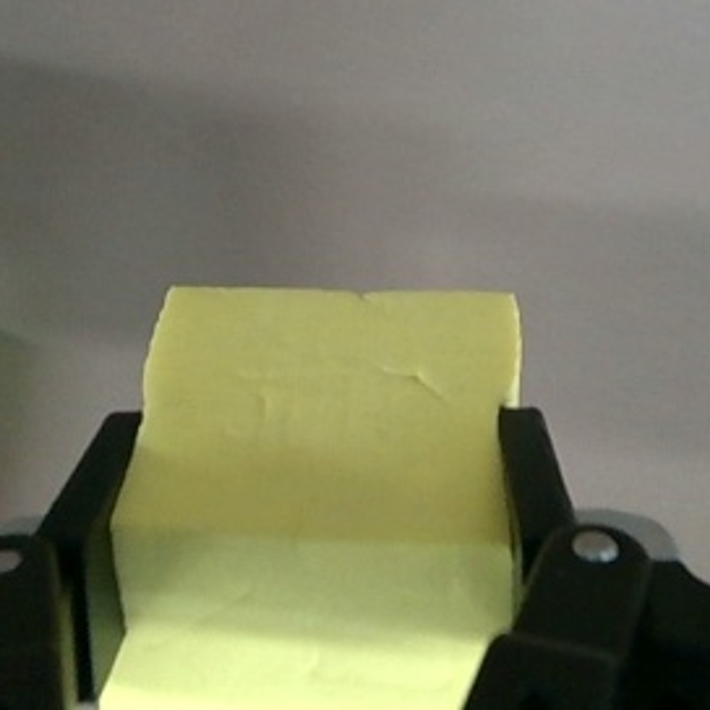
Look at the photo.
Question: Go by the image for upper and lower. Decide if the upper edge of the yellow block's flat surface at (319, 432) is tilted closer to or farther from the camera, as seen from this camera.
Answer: Farther

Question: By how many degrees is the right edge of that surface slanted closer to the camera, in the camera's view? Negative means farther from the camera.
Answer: -1

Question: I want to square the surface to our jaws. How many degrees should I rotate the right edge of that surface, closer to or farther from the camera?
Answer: Turn it 3° closer to the camera

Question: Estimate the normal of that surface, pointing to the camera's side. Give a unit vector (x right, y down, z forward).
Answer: [0.03, -0.79, -0.61]

